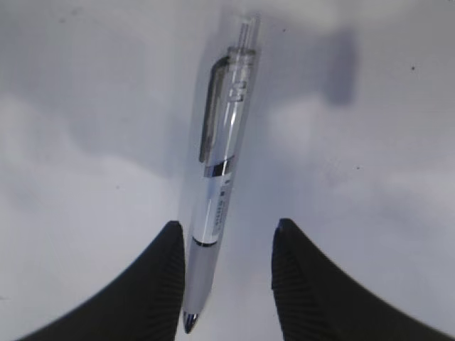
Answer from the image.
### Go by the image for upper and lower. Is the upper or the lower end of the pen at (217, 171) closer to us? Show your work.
Ends: upper (240, 16); lower (193, 333)
Axis, lower to upper (right, down, forward): (0.14, -0.92, -0.37)
Result: upper

